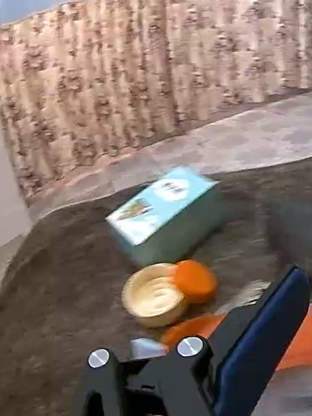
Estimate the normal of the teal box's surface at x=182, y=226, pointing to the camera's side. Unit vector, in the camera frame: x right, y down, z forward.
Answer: [0.51, 0.28, -0.82]
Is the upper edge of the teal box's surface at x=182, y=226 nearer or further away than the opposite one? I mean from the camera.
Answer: Nearer.
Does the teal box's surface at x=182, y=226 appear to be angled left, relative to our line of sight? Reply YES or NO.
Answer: NO
